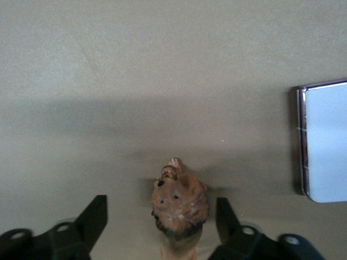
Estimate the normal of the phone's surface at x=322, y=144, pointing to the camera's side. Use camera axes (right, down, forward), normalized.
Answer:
x=-0.15, y=0.20, z=-0.97
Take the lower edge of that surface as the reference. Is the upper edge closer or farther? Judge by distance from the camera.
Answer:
closer
